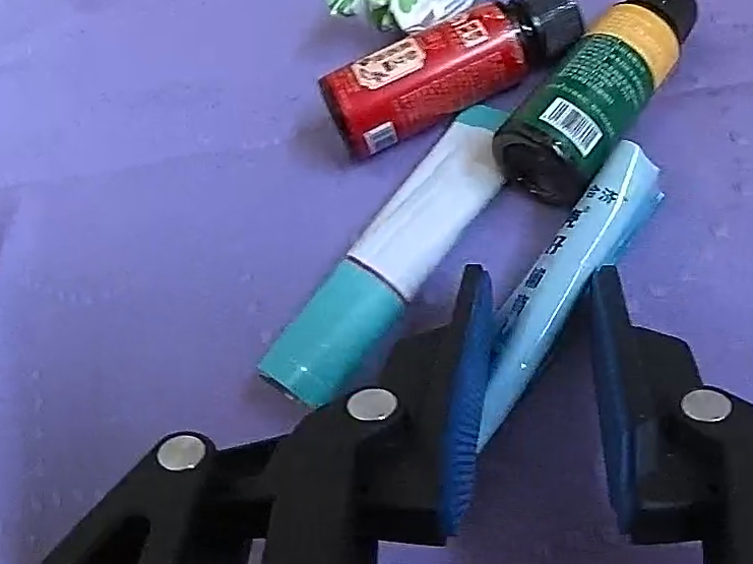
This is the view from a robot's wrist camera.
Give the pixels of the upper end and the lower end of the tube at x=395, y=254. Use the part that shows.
x=504, y=113 and x=289, y=396
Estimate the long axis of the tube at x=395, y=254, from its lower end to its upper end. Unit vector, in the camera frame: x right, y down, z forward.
(0.57, -0.75, 0.35)
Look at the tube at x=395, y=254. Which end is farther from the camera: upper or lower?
upper
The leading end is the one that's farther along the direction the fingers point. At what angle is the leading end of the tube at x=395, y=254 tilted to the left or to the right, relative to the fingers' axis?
right by 29 degrees
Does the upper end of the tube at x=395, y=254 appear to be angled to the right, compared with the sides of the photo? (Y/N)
Y
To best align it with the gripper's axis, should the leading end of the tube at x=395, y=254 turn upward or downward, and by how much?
turn it down by 29 degrees
